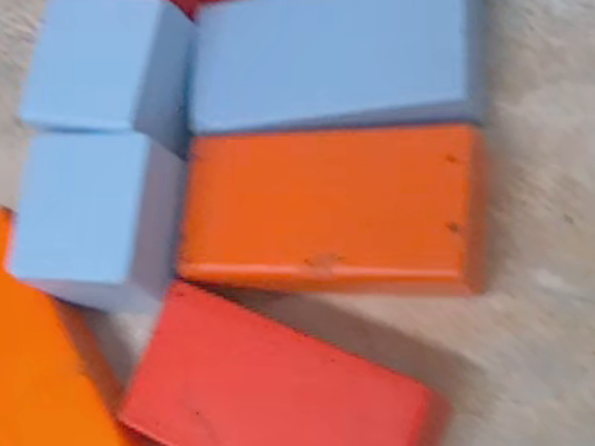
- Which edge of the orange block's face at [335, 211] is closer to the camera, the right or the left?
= Right
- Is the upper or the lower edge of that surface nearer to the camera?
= Lower
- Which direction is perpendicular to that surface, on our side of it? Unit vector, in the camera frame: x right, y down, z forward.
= (-0.40, -0.28, -0.87)
